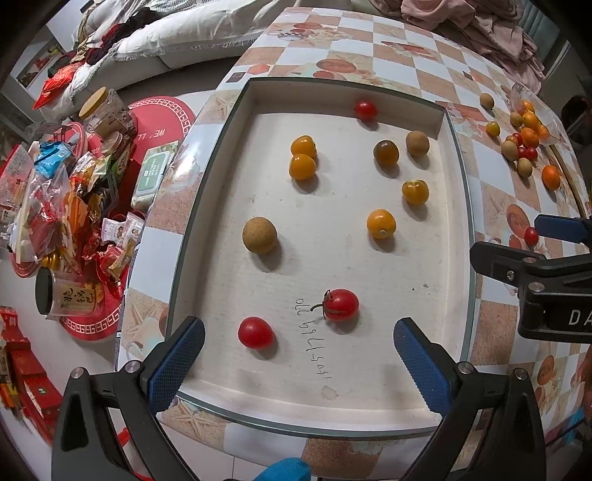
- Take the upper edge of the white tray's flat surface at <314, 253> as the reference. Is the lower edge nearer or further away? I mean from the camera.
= nearer
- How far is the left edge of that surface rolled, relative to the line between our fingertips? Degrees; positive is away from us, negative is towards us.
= 4
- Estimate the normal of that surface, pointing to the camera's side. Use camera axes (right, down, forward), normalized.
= x=-0.06, y=-0.27, z=-0.96
